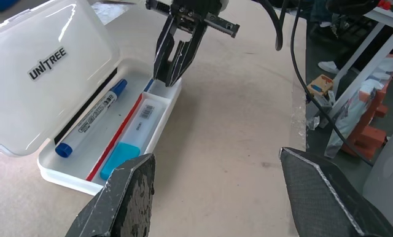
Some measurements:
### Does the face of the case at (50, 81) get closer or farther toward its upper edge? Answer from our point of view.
farther

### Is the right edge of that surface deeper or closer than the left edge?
deeper

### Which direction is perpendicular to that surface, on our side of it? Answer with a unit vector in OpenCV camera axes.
[0.85, -0.31, -0.42]

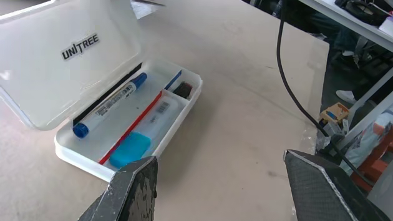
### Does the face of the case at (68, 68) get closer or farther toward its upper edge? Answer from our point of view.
farther

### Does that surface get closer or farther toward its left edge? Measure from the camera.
closer

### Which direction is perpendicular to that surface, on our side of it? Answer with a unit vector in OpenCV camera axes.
[0.88, -0.21, -0.42]

